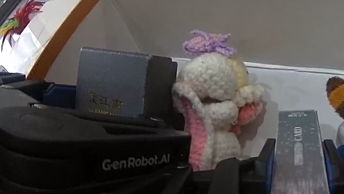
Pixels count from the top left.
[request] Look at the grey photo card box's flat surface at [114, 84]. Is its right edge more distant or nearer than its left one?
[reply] Nearer.
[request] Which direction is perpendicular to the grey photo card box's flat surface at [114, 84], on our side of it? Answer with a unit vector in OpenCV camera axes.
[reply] [-0.50, -0.06, -0.86]
